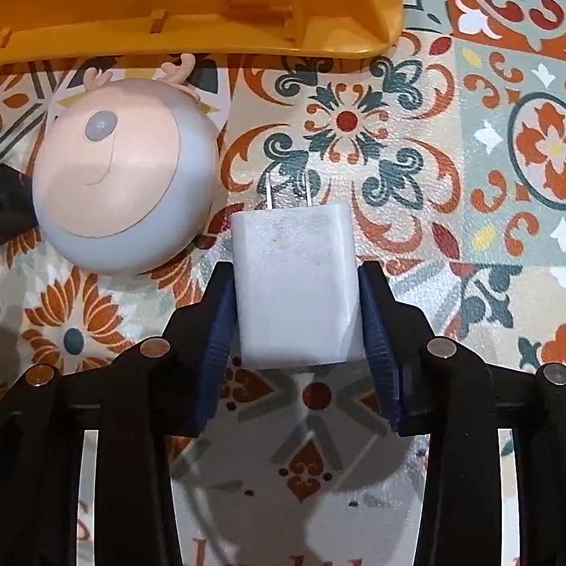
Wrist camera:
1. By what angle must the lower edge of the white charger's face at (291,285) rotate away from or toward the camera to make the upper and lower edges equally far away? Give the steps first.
Normal (right, down, forward): x=-0.06, y=-0.04, z=-1.00
Result: Turn it away from the camera by 2 deg.
